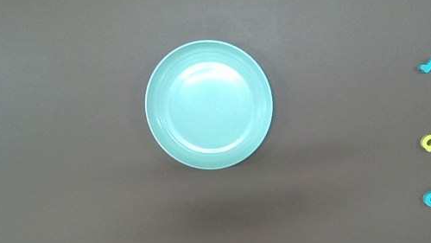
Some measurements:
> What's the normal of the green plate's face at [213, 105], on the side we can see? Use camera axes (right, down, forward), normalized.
[-0.08, 0.09, -0.99]
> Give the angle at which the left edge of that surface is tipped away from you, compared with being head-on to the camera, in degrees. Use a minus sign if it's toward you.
5
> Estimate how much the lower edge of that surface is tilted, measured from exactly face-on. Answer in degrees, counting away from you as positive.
2
